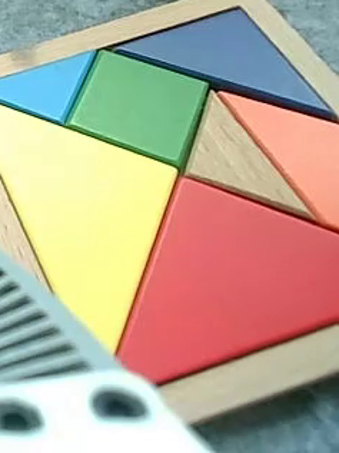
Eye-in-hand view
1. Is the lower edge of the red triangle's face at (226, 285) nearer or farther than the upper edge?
nearer
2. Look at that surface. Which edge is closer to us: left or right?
left
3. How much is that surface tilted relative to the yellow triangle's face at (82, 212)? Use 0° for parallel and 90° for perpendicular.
1°
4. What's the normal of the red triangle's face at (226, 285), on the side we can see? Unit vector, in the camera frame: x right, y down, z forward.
(0.24, -0.43, -0.87)
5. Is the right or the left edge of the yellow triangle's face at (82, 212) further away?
right
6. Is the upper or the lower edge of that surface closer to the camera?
lower
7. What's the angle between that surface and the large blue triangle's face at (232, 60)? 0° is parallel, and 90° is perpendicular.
1°
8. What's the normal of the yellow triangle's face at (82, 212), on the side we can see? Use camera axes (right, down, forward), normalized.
(0.22, -0.44, -0.87)
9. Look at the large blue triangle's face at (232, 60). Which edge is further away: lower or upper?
upper
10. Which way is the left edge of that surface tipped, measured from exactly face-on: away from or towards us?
towards
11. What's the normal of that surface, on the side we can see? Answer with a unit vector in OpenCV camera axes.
(0.23, -0.46, -0.86)
